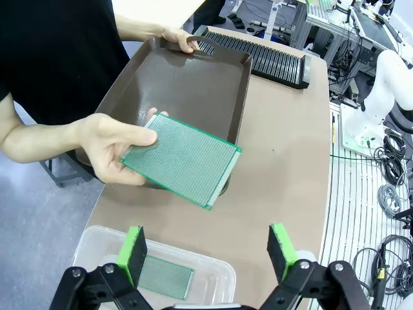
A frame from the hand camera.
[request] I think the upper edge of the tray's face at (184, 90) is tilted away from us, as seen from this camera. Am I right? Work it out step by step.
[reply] Normal (right, down, forward): x=0.04, y=-0.49, z=-0.87
Result: Yes
